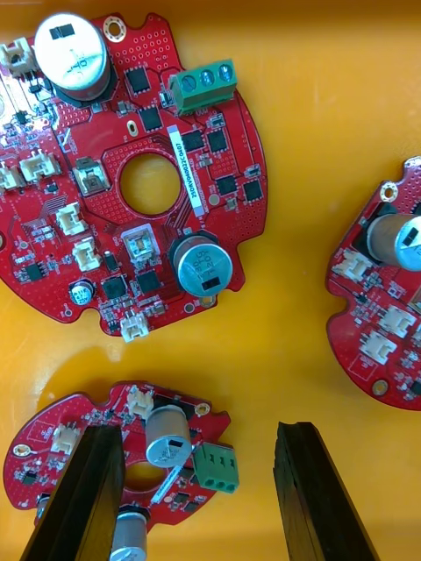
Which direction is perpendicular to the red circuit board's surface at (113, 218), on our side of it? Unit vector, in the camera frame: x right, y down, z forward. (0.22, 0.28, -0.93)
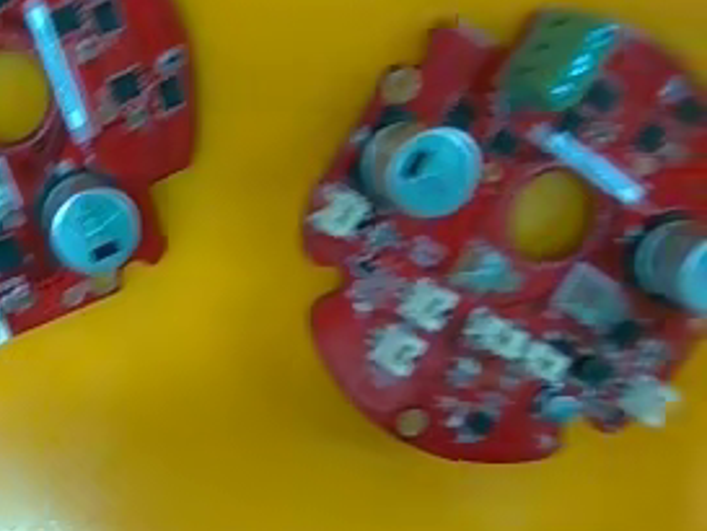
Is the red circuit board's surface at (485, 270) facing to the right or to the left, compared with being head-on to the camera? right
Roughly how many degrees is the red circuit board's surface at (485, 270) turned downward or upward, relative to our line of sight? 14° down
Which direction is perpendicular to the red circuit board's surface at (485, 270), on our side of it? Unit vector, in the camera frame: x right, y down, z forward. (0.35, 0.21, -0.91)
